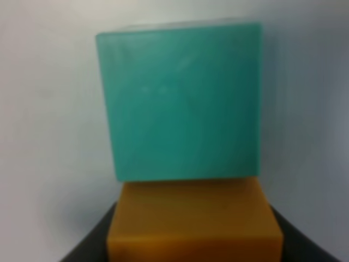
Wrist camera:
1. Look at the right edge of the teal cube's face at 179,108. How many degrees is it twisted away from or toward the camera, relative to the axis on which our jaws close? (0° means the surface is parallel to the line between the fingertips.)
0 degrees
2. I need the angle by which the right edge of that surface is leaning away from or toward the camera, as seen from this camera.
1 degree away
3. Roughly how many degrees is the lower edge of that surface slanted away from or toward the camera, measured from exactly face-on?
13 degrees away
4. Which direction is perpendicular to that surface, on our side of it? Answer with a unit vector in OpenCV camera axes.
(0.00, 0.30, -0.96)
